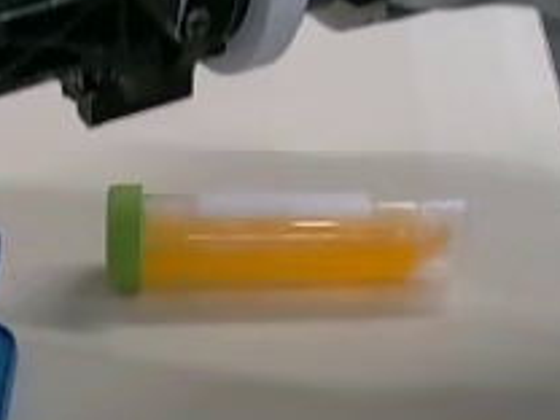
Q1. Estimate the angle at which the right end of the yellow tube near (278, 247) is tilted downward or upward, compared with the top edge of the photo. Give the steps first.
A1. Ends: right (459, 249); left (105, 246)
Result: 0 degrees

